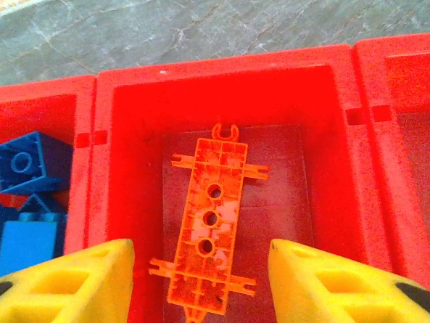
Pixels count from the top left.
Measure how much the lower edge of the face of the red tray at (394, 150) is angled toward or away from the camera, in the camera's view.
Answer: Toward the camera by 15°.
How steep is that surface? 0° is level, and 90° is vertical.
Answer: 1°.
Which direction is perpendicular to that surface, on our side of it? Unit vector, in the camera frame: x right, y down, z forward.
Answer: [-0.10, -0.20, -0.97]
